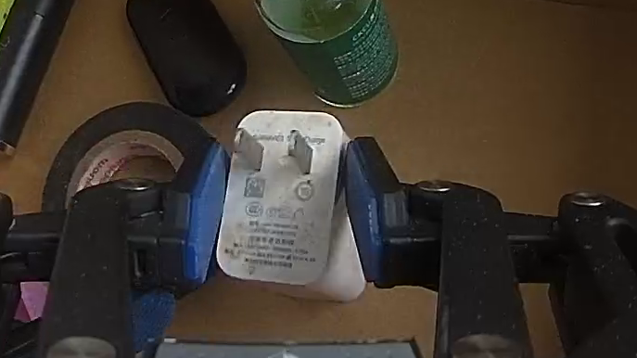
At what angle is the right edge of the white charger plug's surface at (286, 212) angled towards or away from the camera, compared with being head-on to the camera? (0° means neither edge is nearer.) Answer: Towards by 14 degrees.
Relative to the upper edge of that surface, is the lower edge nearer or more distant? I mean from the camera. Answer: Nearer.
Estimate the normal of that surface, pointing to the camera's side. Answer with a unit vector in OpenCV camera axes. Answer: [-0.20, -0.28, -0.94]
